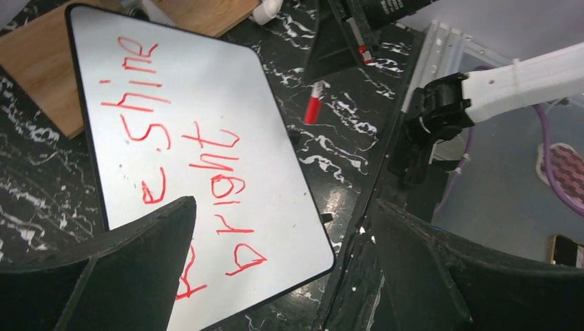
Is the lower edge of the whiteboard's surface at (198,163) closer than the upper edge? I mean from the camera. yes
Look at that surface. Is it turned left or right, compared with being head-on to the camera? right
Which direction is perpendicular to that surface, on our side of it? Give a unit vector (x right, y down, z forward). (0.62, -0.42, -0.66)
